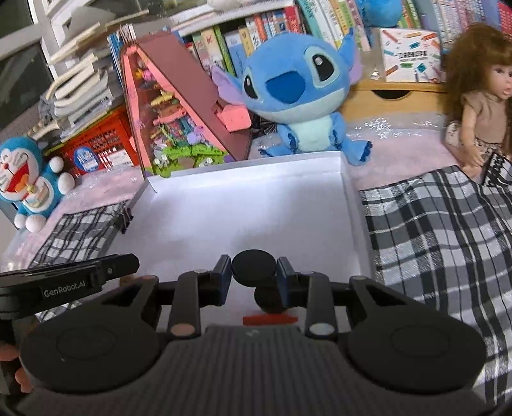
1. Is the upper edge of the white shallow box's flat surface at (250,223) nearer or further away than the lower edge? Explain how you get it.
Normal (right, down, forward): x=-0.23, y=-0.67, z=-0.70
Result: further away
